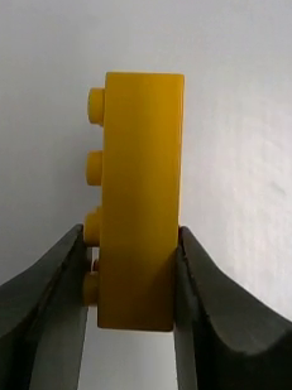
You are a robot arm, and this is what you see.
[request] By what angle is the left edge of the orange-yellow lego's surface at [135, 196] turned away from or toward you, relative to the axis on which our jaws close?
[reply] 4 deg away
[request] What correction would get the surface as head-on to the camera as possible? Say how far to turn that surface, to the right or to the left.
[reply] turn it 6 deg right
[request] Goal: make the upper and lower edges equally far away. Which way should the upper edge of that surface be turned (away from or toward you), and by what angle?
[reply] turn it 3 deg away from me
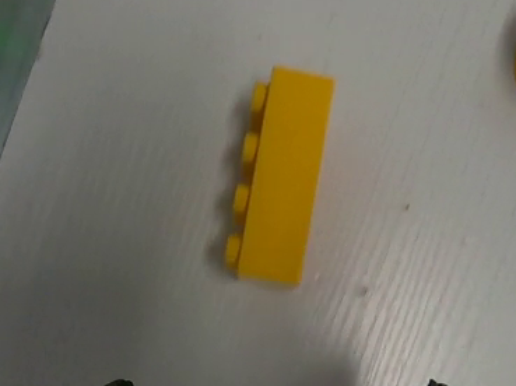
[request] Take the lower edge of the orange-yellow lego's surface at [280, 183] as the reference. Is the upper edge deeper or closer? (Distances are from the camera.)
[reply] deeper
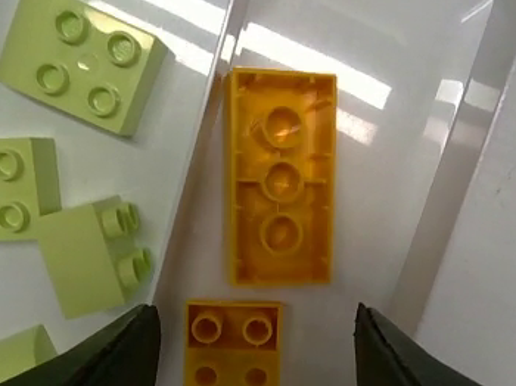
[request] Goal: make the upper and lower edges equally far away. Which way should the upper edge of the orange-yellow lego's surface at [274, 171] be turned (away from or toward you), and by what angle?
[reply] turn it 1 deg away from me
